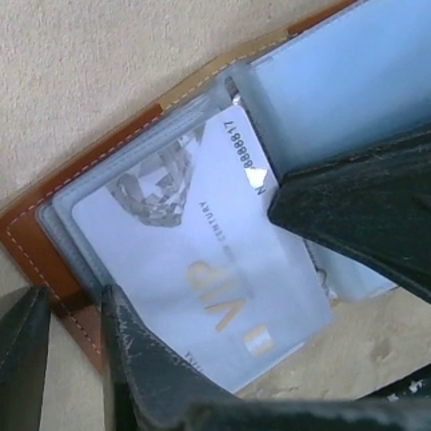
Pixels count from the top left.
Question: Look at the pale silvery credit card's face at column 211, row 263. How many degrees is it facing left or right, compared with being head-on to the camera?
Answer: Right by 30 deg

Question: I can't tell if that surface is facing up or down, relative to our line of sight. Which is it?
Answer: Down

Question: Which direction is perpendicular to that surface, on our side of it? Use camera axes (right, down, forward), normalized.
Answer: (0.46, 0.34, -0.82)

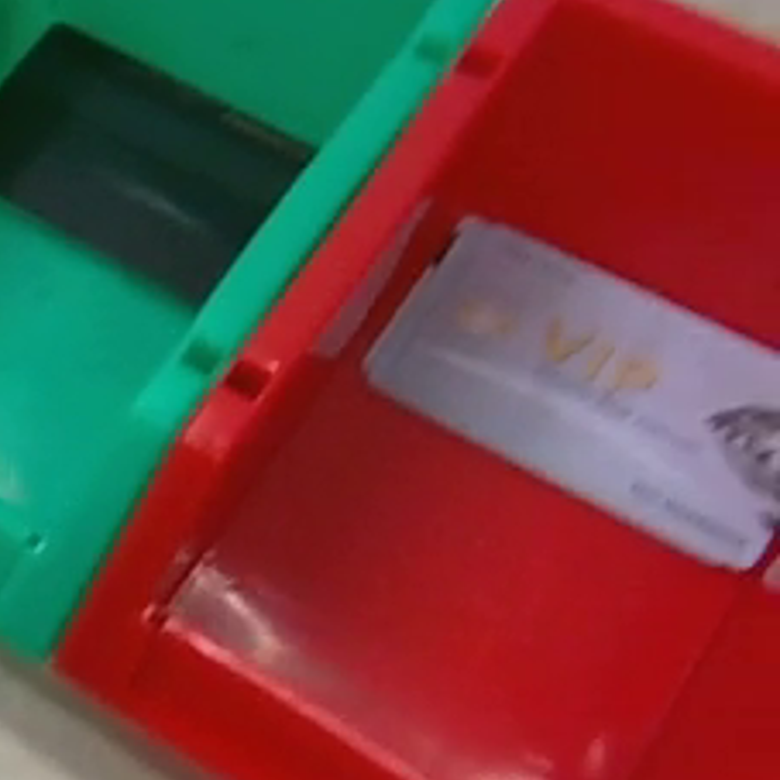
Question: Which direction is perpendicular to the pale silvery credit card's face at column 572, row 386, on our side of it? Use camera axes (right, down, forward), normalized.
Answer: (0.23, -0.43, -0.87)

